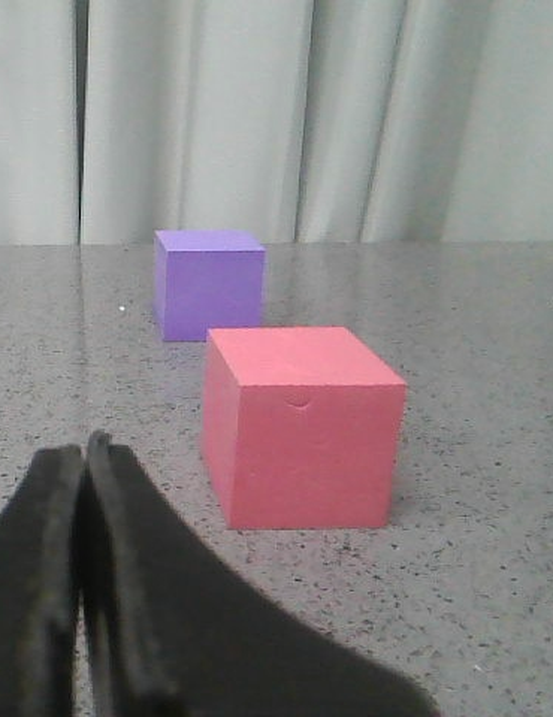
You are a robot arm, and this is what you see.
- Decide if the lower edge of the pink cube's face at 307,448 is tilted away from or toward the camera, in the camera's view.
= Away.
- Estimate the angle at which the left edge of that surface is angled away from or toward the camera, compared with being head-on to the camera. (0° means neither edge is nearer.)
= Toward by 18 deg.
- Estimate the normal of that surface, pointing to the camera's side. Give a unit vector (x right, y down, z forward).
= x=0.25, y=0.38, z=-0.89
